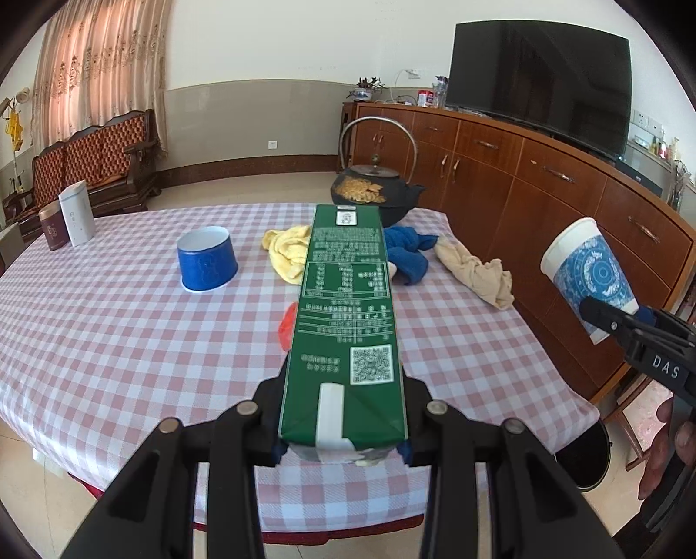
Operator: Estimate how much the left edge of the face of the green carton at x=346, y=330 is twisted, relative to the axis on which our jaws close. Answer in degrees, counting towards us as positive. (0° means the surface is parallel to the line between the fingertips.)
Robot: 0
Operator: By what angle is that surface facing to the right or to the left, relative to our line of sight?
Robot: 2° right
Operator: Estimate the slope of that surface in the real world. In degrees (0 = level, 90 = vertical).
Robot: 11°
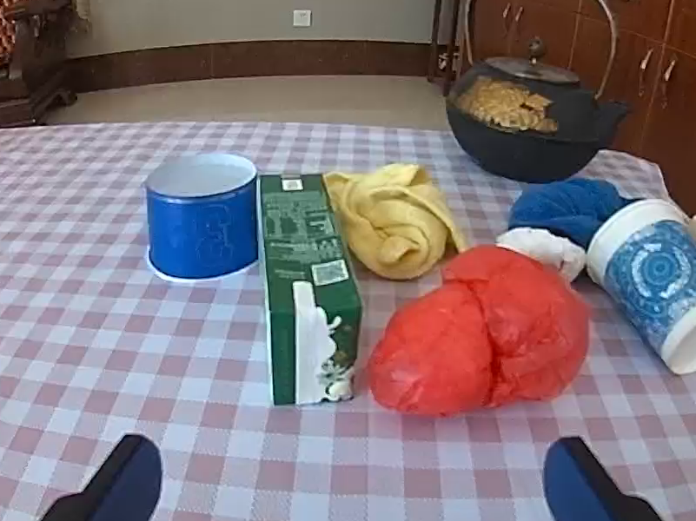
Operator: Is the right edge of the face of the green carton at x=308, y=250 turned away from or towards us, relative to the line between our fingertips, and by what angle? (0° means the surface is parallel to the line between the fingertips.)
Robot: 3° away
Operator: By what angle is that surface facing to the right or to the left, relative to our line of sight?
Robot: 2° right
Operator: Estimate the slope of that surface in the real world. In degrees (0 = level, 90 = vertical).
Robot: 1°
